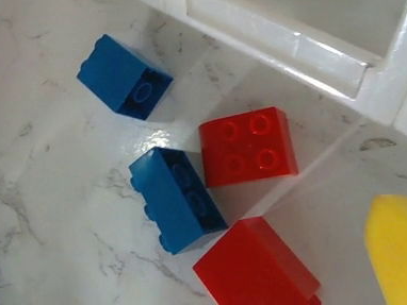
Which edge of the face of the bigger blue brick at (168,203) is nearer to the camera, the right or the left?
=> right
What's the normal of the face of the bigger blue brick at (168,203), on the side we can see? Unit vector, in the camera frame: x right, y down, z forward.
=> x=-0.39, y=-0.08, z=-0.92
